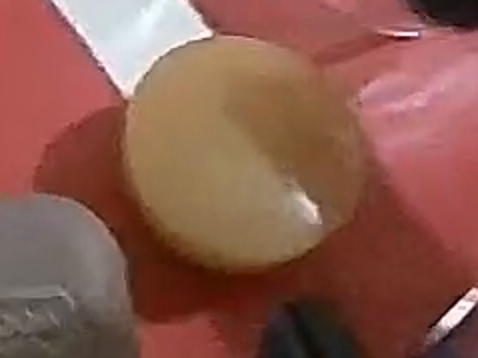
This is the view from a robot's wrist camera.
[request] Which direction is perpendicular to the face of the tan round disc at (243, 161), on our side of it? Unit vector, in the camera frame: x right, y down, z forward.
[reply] (0.34, -0.39, -0.86)
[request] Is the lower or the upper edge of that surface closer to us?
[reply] The lower edge.
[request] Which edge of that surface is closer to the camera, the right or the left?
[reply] The left edge.
